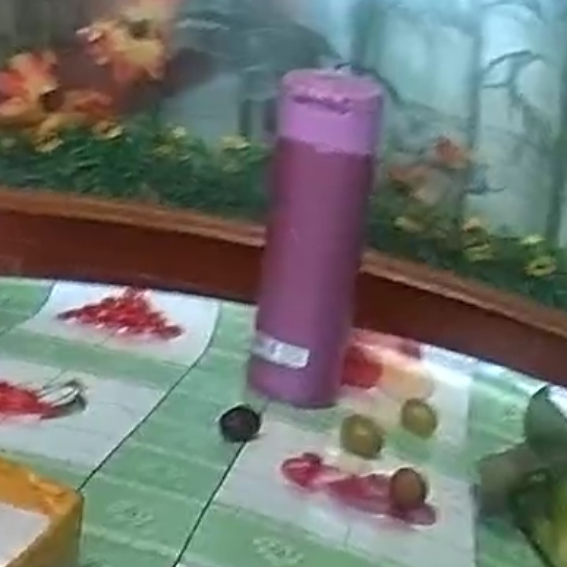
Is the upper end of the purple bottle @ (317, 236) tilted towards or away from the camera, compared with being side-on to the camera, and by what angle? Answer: towards the camera by 9°
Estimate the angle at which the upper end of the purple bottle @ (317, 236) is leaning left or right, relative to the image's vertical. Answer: right by 9°
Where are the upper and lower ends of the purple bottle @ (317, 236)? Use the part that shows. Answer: (338, 71) and (287, 403)
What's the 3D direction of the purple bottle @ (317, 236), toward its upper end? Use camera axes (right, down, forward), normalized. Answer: (0.19, -0.96, -0.21)
